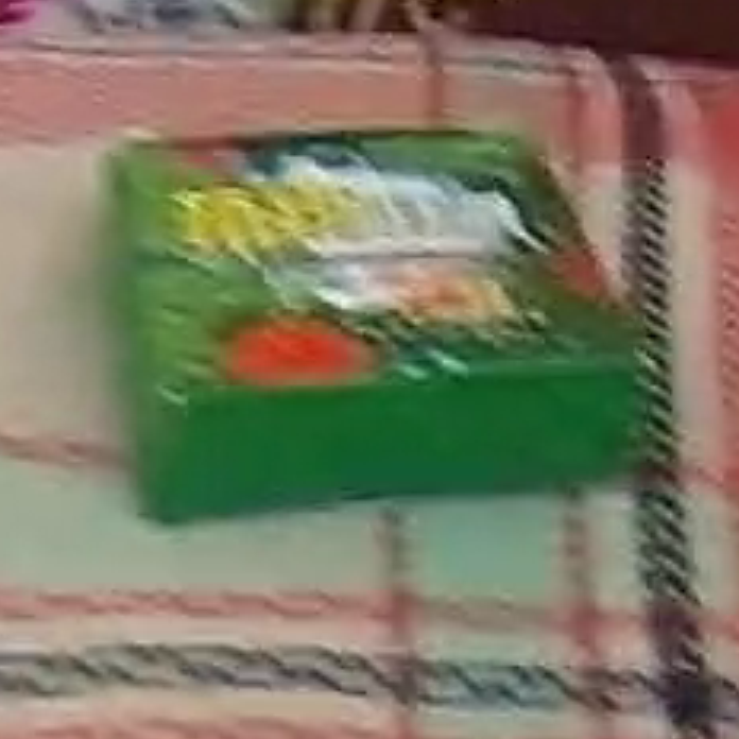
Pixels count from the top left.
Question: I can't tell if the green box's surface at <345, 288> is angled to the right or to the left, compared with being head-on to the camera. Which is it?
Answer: right

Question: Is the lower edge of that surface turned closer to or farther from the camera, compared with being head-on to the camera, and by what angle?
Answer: closer by 57 degrees

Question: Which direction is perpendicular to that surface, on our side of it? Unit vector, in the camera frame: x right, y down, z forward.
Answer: (0.13, -0.81, -0.57)

